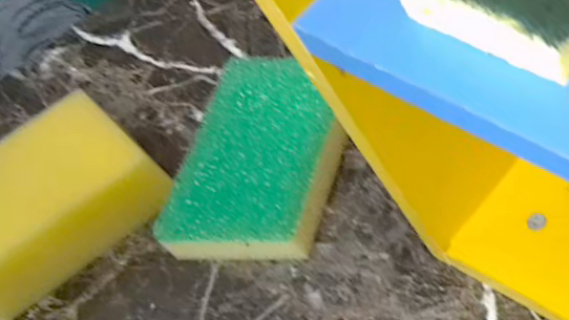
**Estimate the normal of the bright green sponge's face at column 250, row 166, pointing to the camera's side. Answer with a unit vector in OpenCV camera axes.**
x=-0.46, y=-0.59, z=-0.66

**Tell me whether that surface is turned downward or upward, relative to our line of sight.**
Up.

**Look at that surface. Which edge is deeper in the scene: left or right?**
Left.

